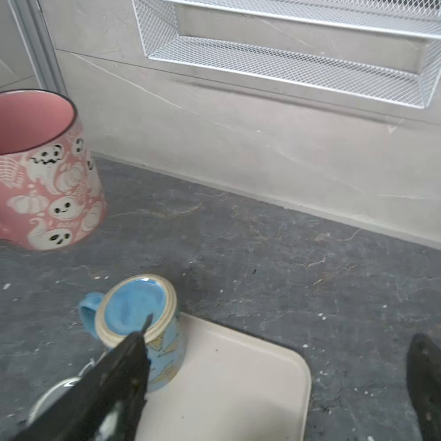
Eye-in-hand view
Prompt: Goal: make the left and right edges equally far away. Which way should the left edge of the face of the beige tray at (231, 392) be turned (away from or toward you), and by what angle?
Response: Turn it 3 degrees toward me.

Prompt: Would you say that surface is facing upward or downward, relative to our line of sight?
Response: Up.

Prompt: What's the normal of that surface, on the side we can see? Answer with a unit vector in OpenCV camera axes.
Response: [-0.06, -0.71, -0.70]

